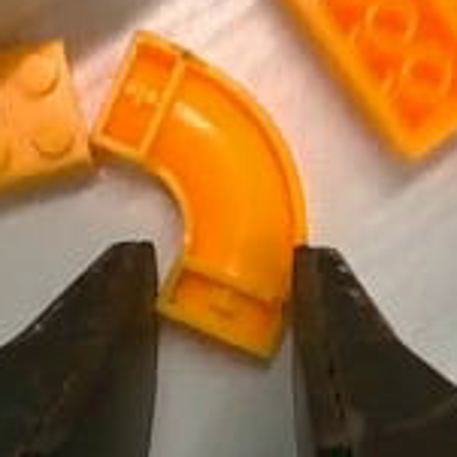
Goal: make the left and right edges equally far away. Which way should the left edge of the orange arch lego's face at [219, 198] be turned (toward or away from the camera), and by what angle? 0°
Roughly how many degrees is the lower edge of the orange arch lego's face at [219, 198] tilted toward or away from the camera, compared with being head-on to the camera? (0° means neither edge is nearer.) toward by 8°
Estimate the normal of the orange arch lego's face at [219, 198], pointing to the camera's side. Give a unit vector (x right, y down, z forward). x=0.01, y=-0.11, z=-0.99
